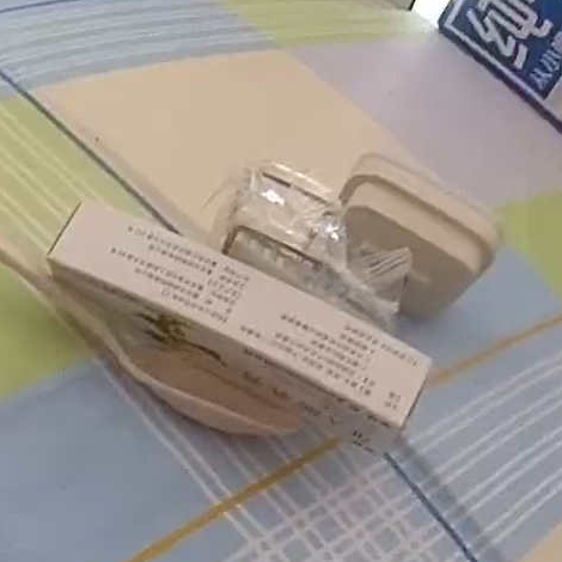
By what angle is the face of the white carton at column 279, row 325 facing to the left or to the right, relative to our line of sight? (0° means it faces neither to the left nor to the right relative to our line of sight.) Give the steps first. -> Normal (right, down, forward): [0.09, -0.42, -0.90]
Result: To the right by 6 degrees.
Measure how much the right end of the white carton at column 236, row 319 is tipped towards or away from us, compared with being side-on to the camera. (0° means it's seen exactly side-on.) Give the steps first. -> Ends: right column 408, row 416; left column 57, row 234
Axis, left to right (right, down, forward): [0.88, 0.46, -0.10]
Result: Towards us by 8 degrees.
